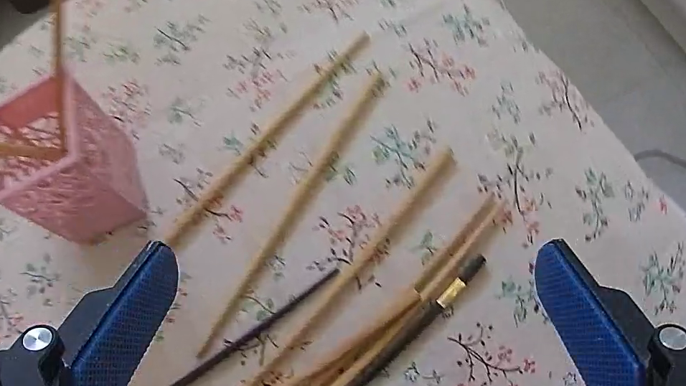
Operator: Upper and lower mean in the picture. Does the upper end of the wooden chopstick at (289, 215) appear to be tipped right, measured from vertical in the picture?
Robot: yes
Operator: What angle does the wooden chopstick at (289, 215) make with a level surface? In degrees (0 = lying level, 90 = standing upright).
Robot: 0°
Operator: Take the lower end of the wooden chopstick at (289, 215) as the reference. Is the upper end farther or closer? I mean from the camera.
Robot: farther
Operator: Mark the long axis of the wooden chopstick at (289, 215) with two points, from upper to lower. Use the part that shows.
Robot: (380, 73) and (199, 355)
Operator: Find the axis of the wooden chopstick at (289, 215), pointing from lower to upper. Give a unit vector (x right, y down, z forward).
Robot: (0.50, -0.83, 0.24)
